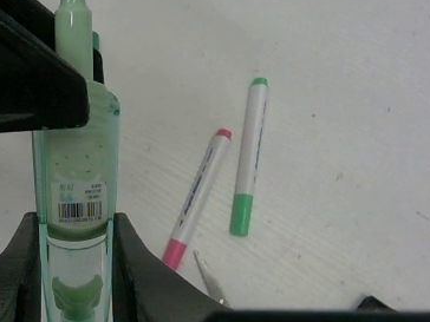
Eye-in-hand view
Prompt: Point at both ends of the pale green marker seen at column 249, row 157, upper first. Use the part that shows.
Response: column 260, row 77 and column 238, row 235

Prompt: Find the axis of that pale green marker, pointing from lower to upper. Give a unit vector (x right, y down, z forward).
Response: x=0.14, y=-0.96, z=0.23

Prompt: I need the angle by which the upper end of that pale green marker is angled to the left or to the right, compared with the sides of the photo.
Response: Right by 8°

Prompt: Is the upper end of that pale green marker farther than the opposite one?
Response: Yes

